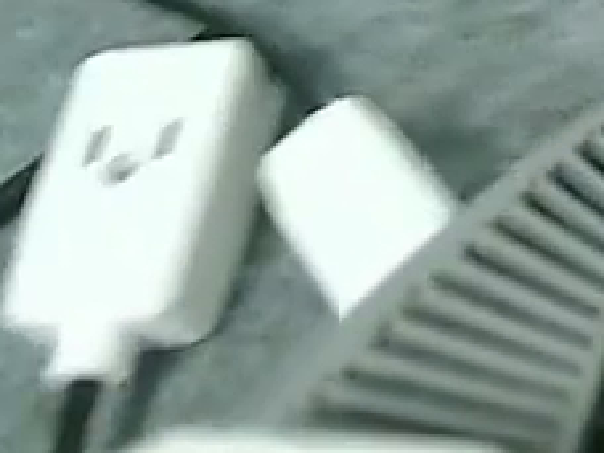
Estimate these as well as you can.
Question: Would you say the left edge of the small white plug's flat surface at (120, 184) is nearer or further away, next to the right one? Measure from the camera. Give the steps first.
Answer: Normal (right, down, forward): [-0.35, -0.39, -0.85]
Result: further away

